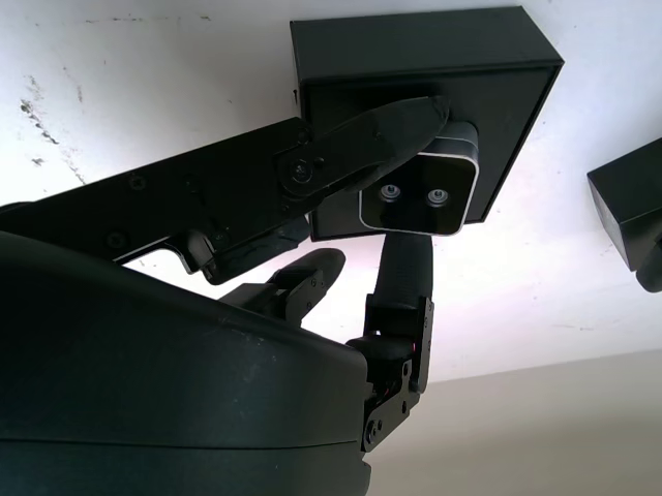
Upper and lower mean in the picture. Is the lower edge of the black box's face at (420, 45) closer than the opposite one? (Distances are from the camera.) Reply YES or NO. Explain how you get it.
Normal (right, down, forward): (-0.01, -0.55, -0.84)
Result: YES
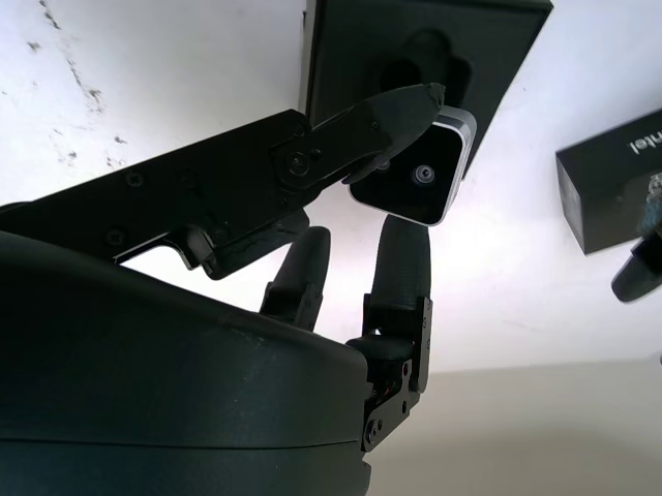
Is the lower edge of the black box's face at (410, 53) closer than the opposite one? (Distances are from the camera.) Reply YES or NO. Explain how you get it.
Normal (right, down, forward): (0.11, 0.83, -0.54)
Result: NO
